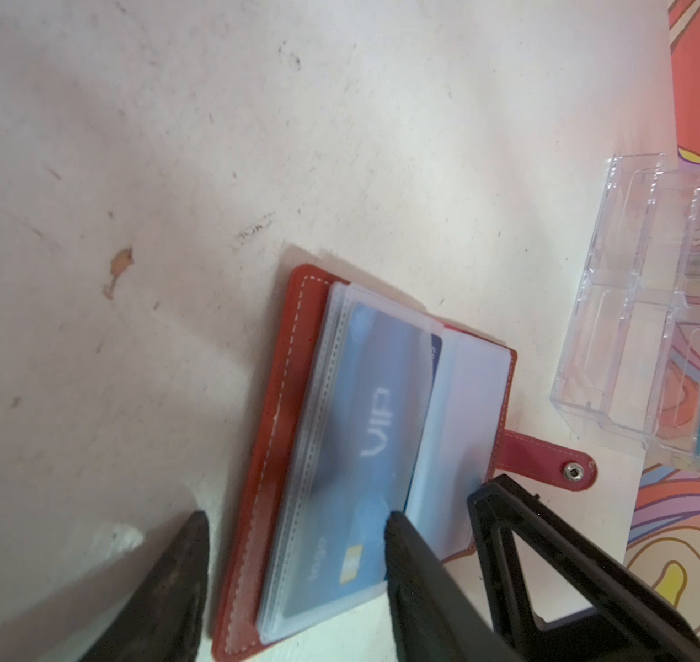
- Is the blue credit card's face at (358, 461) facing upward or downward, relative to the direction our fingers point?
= Up
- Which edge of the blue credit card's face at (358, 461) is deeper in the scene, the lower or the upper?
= Lower
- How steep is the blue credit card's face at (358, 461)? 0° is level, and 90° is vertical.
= 1°
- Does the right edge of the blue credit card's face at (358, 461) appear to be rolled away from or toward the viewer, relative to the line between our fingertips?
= Away
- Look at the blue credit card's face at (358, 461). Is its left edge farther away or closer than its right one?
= Closer
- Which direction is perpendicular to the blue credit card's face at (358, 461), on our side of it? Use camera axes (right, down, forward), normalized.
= [0.73, 0.14, -0.67]
